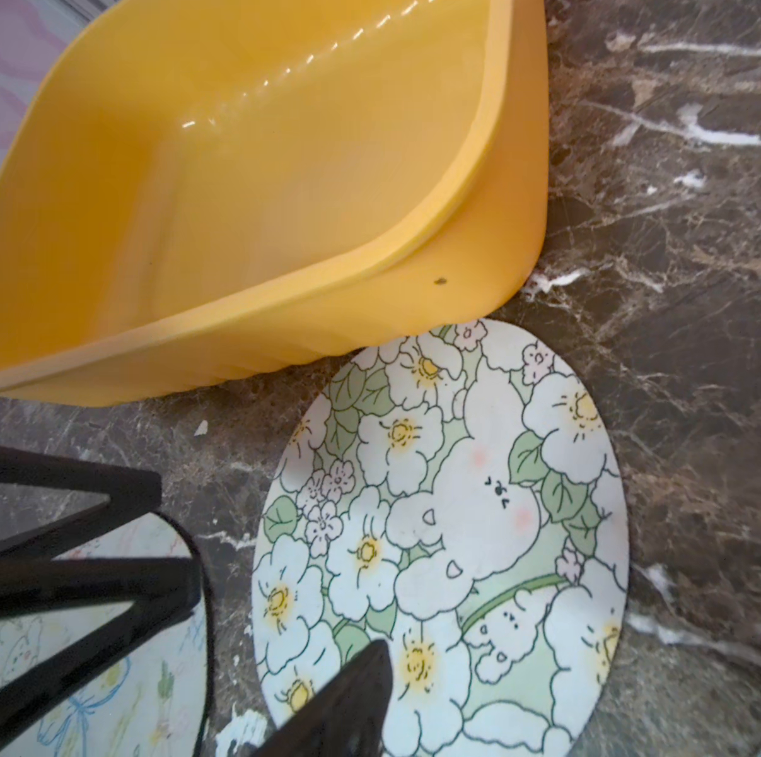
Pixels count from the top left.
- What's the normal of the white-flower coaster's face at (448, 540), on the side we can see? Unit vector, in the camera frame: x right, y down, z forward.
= x=-0.68, y=-0.29, z=-0.67
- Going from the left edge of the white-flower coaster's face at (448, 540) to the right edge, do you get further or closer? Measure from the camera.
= closer
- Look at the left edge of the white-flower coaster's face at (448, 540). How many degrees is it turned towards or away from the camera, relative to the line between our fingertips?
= 20° away
